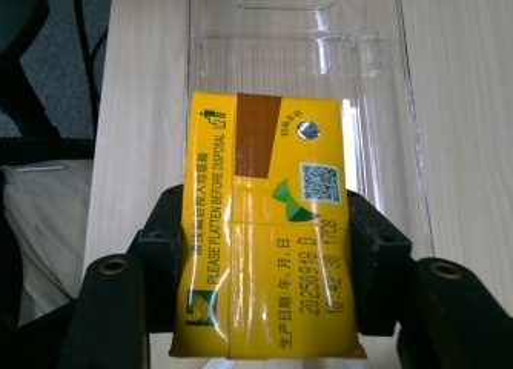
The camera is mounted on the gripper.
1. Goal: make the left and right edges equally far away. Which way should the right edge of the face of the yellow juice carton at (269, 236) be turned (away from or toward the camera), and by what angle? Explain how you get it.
Normal (right, down, forward): x=0.08, y=-0.28, z=-0.96
Result: Turn it 7° toward the camera
